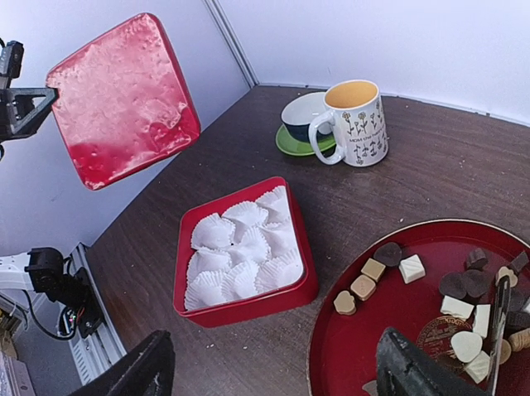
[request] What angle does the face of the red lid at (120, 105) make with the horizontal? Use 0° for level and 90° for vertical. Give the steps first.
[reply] Normal (right, down, forward): [0.09, 0.32, -0.94]
Up: [-0.38, -0.64, -0.67]
Result: 67 deg.
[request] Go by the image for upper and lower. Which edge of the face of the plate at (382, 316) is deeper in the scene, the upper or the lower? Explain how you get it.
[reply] Normal (right, down, forward): [-0.37, -0.63, -0.68]
Result: The upper edge.
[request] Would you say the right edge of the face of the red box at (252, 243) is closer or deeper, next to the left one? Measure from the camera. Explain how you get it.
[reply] Normal (right, down, forward): [-0.36, -0.59, -0.73]
Result: Closer.
